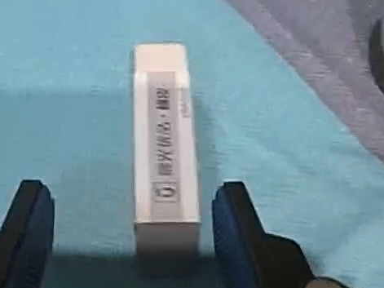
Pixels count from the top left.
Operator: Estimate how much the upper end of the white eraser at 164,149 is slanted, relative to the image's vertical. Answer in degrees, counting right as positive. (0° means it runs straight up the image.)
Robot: -4
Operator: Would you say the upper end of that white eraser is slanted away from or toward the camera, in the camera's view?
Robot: away
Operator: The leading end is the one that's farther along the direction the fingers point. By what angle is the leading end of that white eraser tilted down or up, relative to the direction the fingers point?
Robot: 40° up
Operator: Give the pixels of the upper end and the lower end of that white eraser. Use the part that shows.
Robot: 155,42 and 172,255
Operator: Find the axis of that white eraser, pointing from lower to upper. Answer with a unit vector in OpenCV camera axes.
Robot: [-0.10, -0.89, 0.44]
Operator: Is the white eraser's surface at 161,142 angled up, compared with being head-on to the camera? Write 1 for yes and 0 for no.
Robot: 1
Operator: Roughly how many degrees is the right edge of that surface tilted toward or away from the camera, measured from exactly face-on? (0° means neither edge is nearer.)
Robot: 0°
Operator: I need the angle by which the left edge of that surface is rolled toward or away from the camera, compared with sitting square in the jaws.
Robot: 3° away
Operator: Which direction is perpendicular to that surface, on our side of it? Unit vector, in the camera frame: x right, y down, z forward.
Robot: [0.06, -0.45, -0.89]
